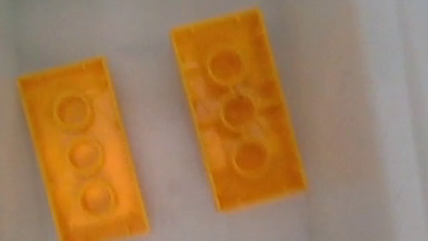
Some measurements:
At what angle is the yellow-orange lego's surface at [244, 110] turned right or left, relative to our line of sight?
Right by 5 deg.

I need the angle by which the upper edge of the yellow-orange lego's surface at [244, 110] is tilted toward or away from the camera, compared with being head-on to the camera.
Away by 7 deg.

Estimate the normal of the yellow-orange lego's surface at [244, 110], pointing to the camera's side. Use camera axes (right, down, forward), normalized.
(0.03, -0.11, -0.99)

